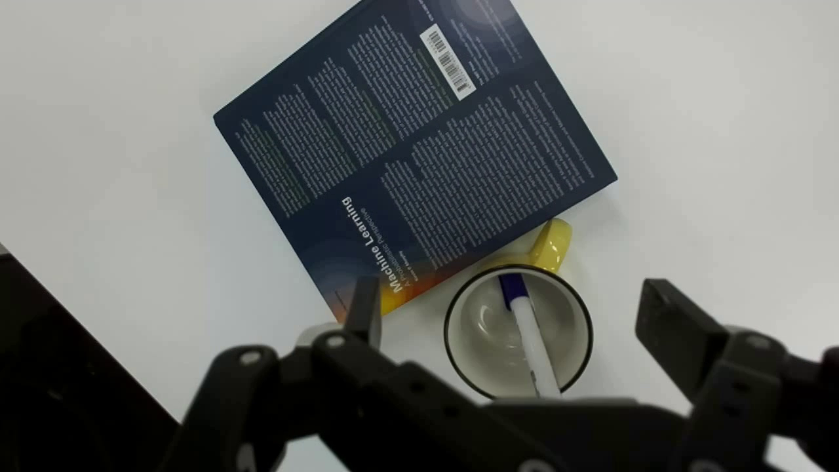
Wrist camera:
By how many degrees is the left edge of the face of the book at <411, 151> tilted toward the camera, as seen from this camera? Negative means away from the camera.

-12

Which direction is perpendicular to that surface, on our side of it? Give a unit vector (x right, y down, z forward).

(-0.20, 0.13, -0.97)

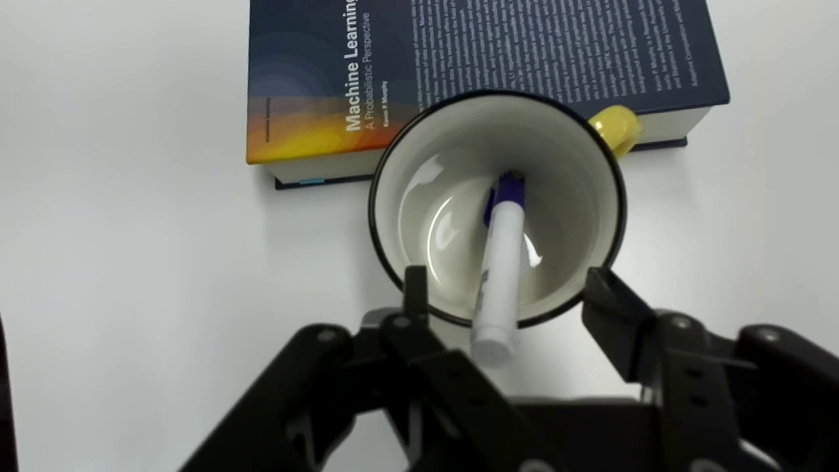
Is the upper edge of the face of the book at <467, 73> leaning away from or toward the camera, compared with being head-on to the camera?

Away.

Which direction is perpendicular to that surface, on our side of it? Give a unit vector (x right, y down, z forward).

(-0.15, -0.24, -0.96)

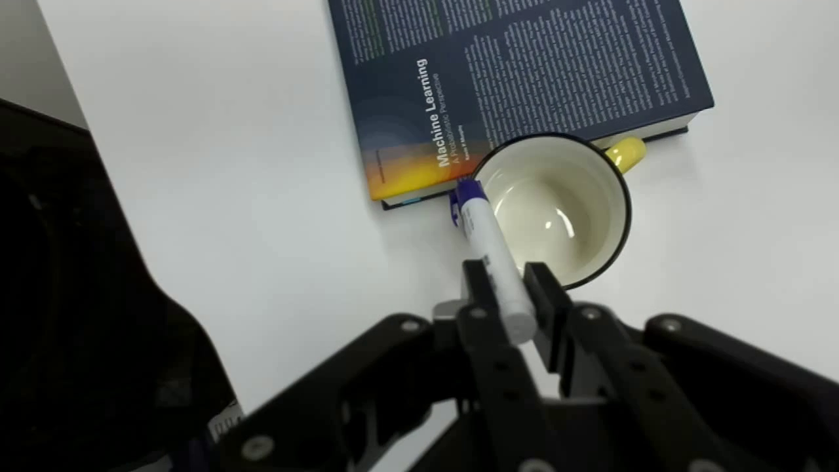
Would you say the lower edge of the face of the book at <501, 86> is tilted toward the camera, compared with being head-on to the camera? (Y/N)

Y

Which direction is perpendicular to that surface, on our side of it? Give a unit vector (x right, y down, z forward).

(-0.21, -0.11, -0.97)

